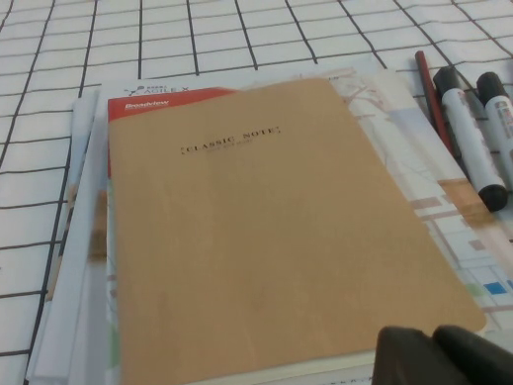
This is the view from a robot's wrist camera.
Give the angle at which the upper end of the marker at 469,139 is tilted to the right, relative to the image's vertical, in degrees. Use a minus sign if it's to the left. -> -22
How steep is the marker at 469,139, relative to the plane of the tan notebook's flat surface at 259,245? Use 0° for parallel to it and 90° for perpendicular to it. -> 2 degrees.
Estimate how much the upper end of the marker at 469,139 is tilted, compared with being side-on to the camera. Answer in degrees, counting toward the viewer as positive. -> -56
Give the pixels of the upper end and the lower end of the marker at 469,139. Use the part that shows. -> 440,68 and 498,210
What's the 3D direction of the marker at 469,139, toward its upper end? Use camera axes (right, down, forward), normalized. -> [0.04, -0.60, 0.80]
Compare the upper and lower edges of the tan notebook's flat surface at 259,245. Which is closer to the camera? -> Lower.
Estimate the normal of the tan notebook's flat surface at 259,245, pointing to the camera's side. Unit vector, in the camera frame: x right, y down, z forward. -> [-0.07, -0.78, -0.63]
